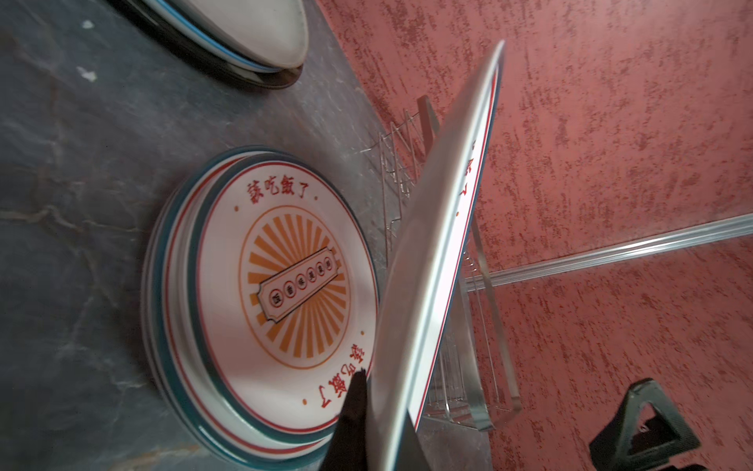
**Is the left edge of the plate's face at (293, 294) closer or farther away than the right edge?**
closer

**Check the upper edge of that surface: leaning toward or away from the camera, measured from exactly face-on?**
away from the camera

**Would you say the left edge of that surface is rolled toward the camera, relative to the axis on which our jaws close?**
yes

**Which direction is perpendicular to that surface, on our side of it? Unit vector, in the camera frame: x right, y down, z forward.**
(0.86, -0.28, -0.42)

